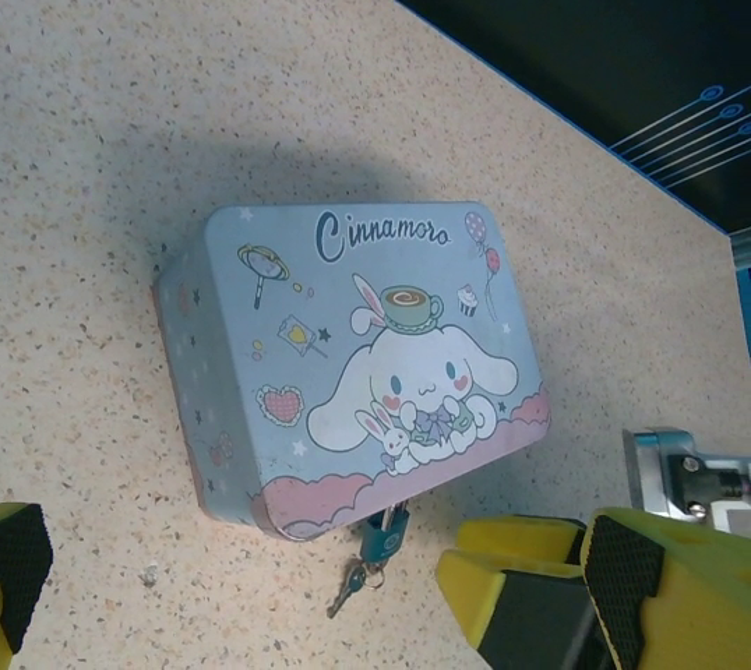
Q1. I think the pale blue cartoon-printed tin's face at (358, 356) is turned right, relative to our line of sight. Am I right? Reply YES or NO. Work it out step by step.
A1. Normal (right, down, forward): (0.62, -0.21, -0.76)
Result: YES

